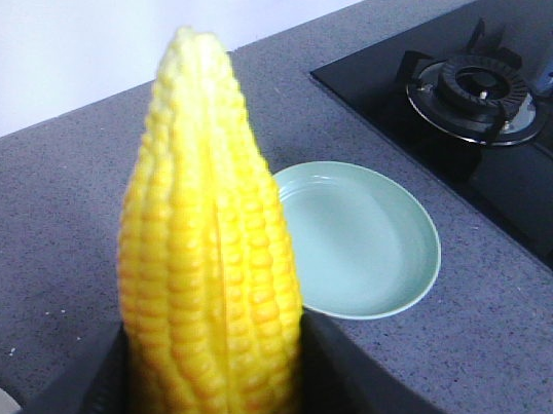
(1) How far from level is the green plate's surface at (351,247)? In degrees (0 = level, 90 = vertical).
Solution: 1°
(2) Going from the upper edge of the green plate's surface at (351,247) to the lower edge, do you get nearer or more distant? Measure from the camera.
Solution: Nearer
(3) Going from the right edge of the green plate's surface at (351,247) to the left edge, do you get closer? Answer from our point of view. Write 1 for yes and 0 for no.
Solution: 1
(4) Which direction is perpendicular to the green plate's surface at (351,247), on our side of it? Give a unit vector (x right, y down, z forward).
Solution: (0.12, -0.62, -0.78)
